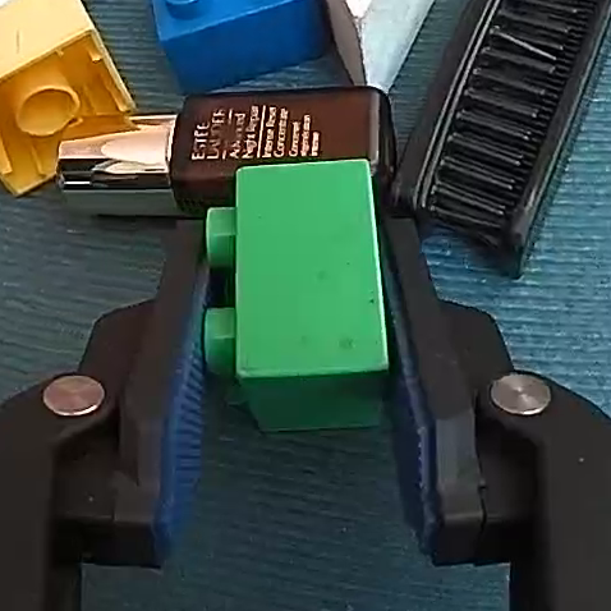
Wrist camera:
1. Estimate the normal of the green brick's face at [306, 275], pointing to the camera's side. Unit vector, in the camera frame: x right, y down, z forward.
(-0.06, -0.41, -0.91)
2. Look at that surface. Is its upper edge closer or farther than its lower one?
farther
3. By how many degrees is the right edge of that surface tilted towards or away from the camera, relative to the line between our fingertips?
towards by 5°
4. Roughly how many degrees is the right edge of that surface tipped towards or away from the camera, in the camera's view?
towards by 4°
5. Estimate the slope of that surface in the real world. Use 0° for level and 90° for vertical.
5°
